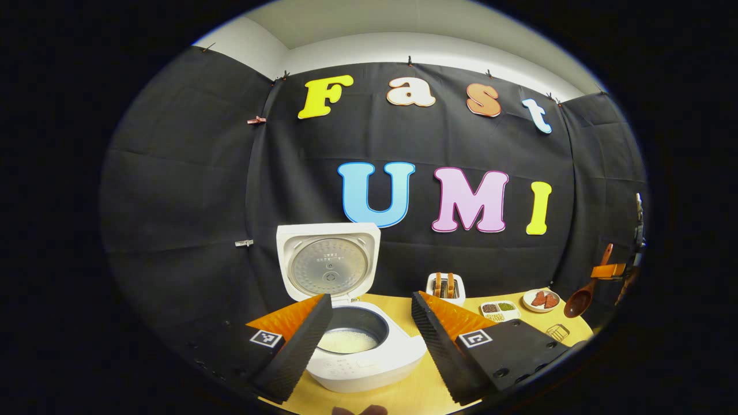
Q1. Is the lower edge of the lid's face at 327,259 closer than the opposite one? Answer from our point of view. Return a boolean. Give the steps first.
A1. Normal (right, down, forward): x=0.39, y=0.26, z=-0.88
Result: False

